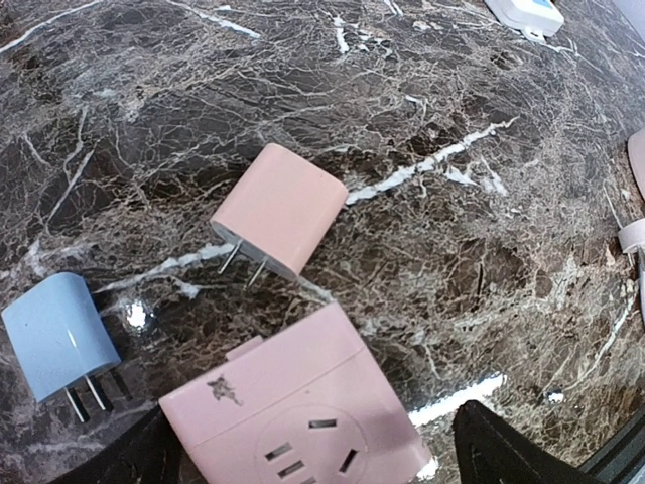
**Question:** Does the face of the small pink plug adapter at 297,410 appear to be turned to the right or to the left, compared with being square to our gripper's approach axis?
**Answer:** Right

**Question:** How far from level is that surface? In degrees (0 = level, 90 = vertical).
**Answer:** 0°

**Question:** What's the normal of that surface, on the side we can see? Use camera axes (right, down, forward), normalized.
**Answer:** x=0.17, y=-0.27, z=-0.95

